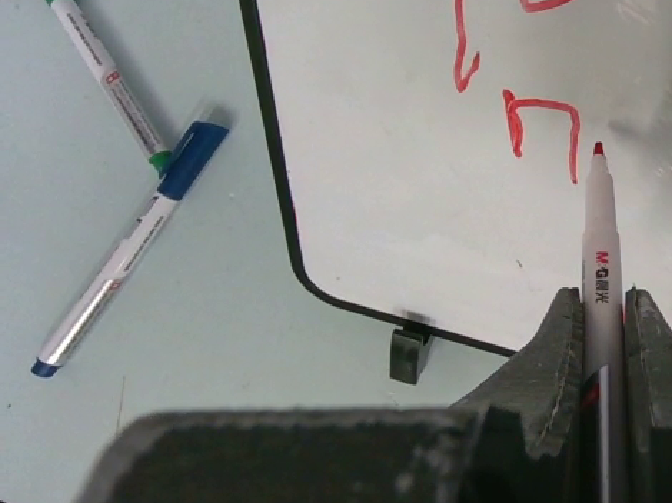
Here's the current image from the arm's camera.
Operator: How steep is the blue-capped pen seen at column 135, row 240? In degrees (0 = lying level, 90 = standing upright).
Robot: 2 degrees
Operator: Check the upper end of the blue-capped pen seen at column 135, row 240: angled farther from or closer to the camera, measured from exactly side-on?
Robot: Closer to the camera
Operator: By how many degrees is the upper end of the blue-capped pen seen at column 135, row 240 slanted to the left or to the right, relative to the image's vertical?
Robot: To the right by 35 degrees
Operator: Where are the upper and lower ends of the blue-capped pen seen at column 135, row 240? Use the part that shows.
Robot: column 216, row 122 and column 40, row 376
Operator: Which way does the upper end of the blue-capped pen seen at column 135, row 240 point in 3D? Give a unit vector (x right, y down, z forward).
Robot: x=0.51, y=-0.84, z=-0.18
